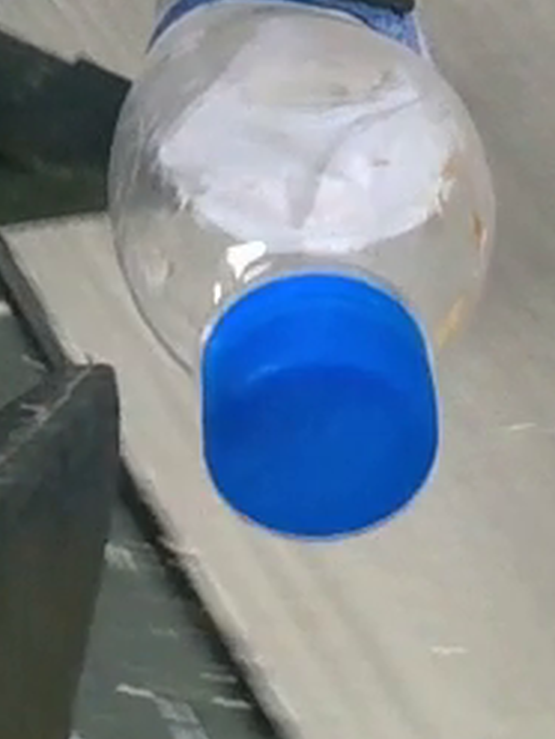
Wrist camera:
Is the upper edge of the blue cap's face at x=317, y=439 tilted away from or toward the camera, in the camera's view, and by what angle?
29 deg toward
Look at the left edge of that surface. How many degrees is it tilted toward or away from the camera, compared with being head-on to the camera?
3 deg away
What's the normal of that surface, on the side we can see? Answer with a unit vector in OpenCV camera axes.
[-0.07, 0.44, -0.90]
